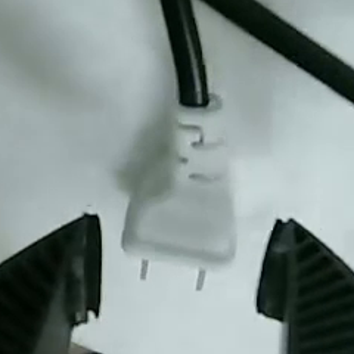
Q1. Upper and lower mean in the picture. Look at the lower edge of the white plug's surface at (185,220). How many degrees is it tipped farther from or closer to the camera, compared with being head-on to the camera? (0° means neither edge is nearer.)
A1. 4 degrees closer to the camera

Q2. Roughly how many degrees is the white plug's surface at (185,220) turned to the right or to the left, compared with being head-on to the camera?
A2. 3 degrees to the right

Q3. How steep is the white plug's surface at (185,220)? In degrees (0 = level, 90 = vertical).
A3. 53 degrees

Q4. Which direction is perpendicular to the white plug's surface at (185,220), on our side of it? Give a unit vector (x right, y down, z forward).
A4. [0.04, -0.14, -0.99]

